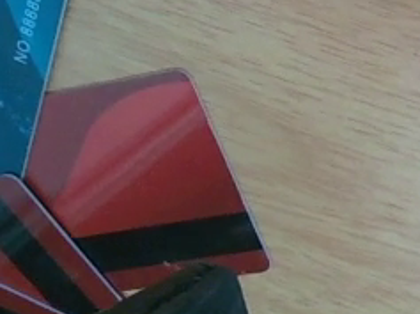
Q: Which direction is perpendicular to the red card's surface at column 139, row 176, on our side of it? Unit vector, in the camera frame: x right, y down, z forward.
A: [-0.48, 0.46, -0.74]
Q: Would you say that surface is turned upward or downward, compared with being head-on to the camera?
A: Downward
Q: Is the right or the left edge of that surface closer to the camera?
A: The right edge
